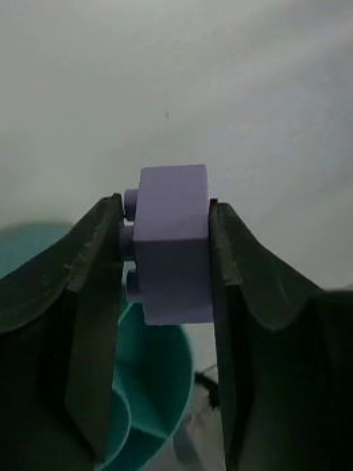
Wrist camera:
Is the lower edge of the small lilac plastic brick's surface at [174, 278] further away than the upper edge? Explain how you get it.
Normal (right, down, forward): (-0.02, 0.65, -0.76)
Result: yes
